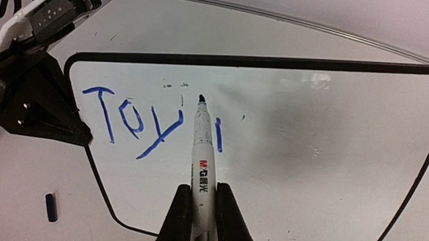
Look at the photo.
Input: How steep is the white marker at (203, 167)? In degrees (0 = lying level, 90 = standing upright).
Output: 14°.
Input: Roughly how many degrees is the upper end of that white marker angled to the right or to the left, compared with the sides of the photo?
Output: Left by 1°.
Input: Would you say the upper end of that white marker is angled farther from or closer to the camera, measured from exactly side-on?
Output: Farther.
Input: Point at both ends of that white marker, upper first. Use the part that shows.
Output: (202, 94) and (205, 240)
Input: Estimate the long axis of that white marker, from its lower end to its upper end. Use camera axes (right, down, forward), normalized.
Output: x=-0.05, y=-0.67, z=0.74
